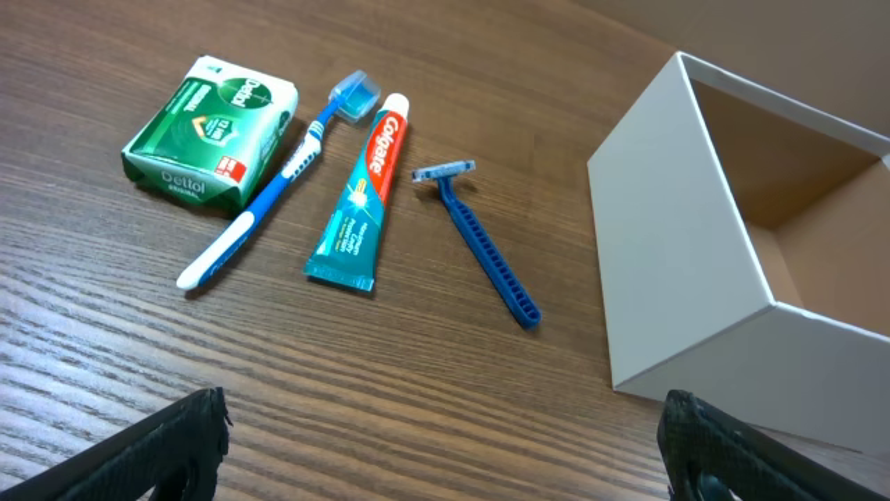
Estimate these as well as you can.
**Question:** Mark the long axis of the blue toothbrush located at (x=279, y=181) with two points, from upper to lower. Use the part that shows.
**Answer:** (x=367, y=76) and (x=187, y=293)

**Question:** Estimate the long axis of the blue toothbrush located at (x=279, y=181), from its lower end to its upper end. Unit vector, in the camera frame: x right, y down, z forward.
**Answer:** (0.29, -0.72, 0.63)

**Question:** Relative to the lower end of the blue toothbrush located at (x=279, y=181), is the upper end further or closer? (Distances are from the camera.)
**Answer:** Further.

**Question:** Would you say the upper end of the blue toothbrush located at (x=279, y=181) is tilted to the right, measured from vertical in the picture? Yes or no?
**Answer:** Yes.

